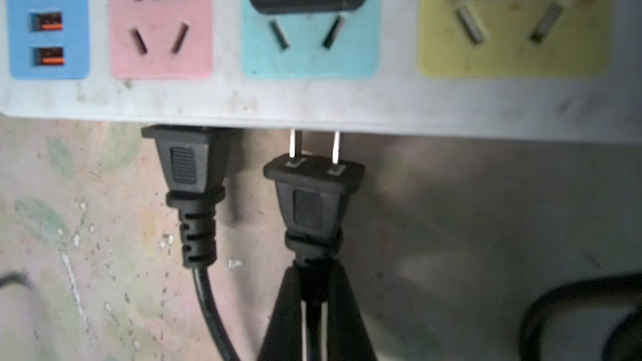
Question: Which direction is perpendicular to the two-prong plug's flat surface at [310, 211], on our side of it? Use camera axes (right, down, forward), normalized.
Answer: (-0.25, 0.33, -0.91)

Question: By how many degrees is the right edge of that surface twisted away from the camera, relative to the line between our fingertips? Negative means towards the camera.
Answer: -17

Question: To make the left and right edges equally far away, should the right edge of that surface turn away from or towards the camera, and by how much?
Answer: Turn it 18° away from the camera

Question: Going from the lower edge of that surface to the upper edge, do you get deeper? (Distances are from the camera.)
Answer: No

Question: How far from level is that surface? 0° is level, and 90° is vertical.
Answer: 4°

